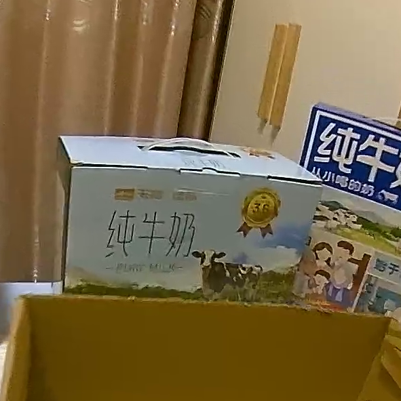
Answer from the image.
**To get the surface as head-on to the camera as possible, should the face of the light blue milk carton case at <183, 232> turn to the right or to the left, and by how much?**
turn it 20° to the left

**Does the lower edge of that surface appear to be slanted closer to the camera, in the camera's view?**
no

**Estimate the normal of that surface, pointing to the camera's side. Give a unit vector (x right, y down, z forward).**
(0.34, 0.35, -0.87)

